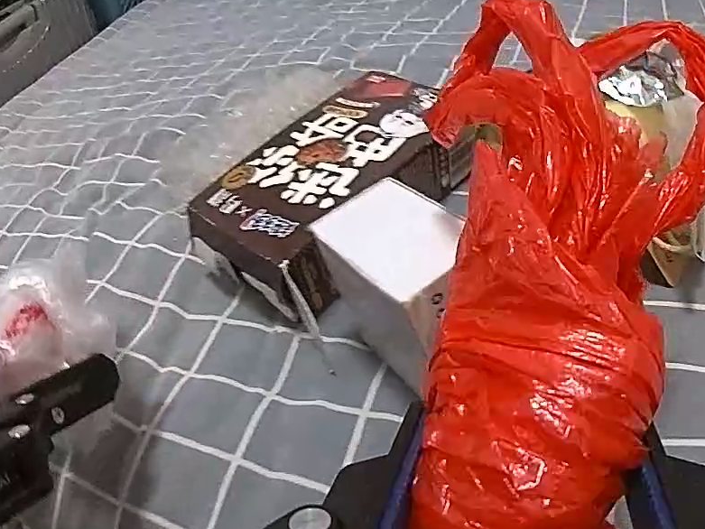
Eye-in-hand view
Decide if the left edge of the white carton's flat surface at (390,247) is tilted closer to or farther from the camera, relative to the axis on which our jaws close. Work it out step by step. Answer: Normal (right, down, forward): [-0.36, -0.73, -0.58]
Line between the fingertips: [0.95, 0.00, -0.31]
Result: farther from the camera
